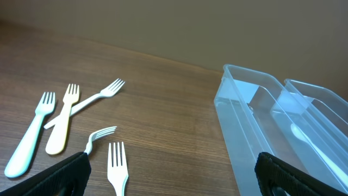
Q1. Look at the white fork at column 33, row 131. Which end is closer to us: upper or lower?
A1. the lower end

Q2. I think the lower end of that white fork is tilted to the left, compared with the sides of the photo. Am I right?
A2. yes

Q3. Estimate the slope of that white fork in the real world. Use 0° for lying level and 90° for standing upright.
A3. 1 deg

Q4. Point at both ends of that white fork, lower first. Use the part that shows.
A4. column 11, row 177 and column 51, row 91

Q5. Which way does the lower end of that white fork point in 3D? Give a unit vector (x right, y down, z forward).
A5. (0.27, 0.59, -0.76)

